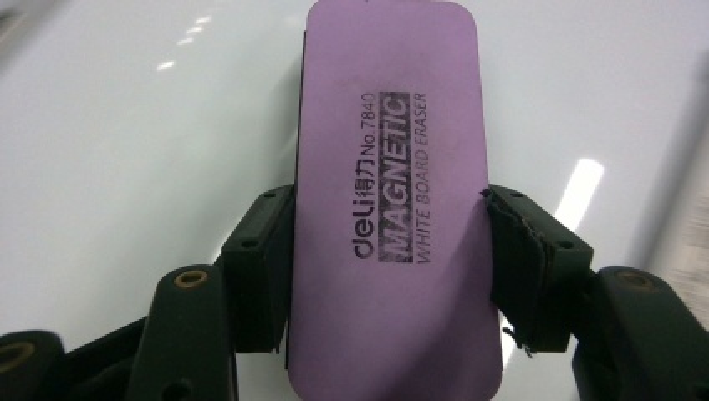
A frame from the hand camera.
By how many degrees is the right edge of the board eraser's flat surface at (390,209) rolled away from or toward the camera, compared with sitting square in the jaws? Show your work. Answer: Normal (right, down, forward): [0.04, -0.21, -0.98]
Line between the fingertips: [1.00, 0.01, 0.00]
Result: 2° away
